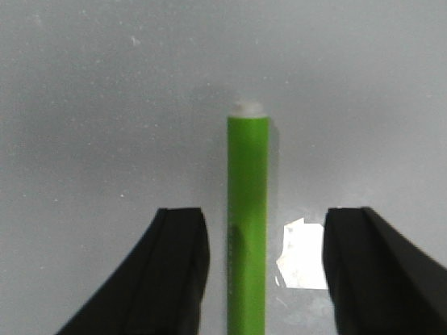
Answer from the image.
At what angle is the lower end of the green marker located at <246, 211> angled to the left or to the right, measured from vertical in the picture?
To the left by 1 degree
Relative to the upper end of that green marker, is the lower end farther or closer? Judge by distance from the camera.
Farther
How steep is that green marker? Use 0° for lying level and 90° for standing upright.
2 degrees
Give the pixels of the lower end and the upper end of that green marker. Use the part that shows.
<244, 334> and <247, 101>
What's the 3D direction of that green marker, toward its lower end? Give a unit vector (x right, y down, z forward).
[0.00, 0.98, 0.21]
